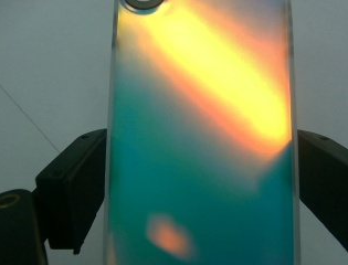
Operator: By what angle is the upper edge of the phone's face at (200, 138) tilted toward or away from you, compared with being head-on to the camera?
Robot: 7° away
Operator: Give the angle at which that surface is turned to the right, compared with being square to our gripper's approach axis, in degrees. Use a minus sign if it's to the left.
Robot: -2
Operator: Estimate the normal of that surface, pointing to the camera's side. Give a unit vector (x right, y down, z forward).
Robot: (-0.03, -0.14, -0.99)
